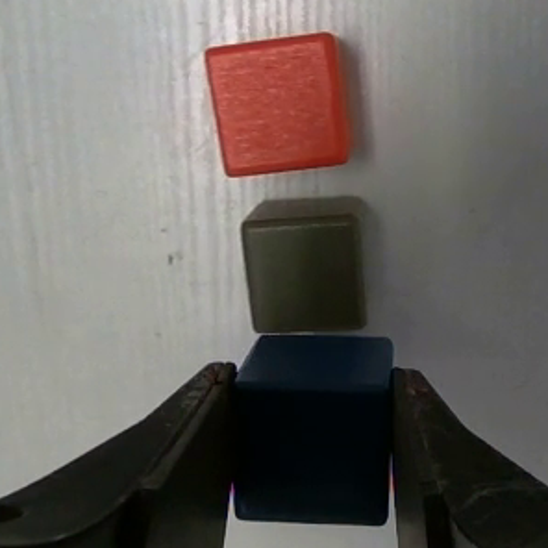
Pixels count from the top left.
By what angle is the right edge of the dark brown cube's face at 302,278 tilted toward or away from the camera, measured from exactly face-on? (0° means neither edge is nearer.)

7° toward

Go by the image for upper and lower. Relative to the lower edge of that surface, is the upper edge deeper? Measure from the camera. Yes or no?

no

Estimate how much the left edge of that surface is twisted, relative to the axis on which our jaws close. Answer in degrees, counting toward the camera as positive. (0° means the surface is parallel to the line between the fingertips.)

-4

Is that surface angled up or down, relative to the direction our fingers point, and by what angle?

33° up

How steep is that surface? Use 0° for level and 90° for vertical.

1°

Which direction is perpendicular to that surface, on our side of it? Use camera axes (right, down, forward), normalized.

[-0.16, 0.27, -0.95]

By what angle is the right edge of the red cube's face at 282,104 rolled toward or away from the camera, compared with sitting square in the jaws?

2° toward

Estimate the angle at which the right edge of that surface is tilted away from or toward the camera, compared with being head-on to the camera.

7° toward

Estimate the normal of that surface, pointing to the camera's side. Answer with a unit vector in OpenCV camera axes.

[-0.13, 0.26, -0.96]

